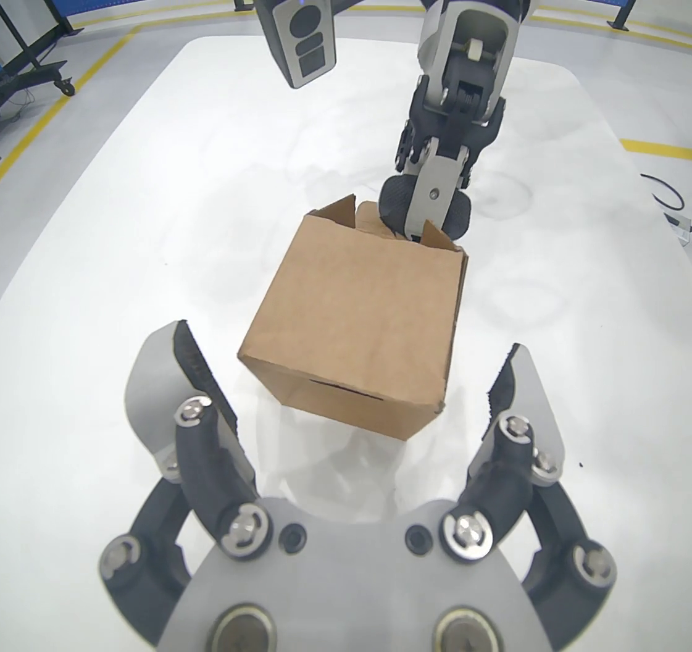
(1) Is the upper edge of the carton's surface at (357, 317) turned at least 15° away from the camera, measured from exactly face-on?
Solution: Yes
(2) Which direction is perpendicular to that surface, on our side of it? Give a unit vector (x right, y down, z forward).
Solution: x=-0.02, y=-0.46, z=-0.89
